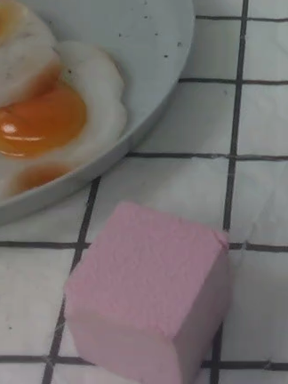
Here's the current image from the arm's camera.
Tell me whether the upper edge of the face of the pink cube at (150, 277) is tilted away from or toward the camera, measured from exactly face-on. away
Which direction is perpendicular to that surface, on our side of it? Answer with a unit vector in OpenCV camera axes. [-0.11, -0.61, -0.78]
